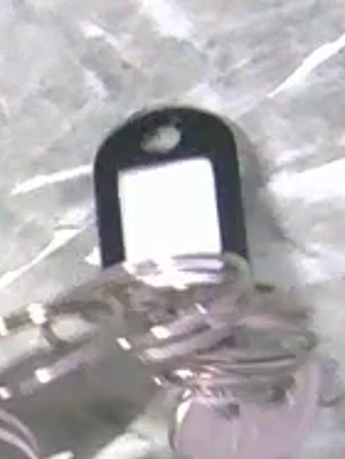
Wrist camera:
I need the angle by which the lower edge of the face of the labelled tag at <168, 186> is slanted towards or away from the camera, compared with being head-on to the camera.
Towards the camera by 12°.

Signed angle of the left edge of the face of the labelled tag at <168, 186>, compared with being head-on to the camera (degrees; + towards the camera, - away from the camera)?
-4

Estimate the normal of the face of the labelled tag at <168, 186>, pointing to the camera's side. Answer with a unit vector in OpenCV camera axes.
(-0.06, -0.18, -0.98)

